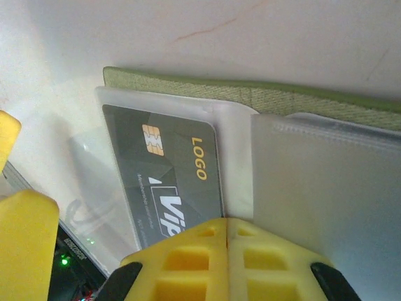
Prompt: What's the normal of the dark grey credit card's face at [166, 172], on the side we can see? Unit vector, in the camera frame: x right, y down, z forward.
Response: x=-0.59, y=0.40, z=-0.70

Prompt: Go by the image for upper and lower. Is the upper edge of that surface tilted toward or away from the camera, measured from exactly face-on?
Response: Toward the camera

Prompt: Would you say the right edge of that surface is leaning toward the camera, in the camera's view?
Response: Yes

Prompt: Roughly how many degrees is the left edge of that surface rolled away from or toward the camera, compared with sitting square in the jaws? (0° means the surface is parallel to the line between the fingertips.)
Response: 32 degrees away from the camera

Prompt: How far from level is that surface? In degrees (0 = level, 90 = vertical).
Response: 8 degrees

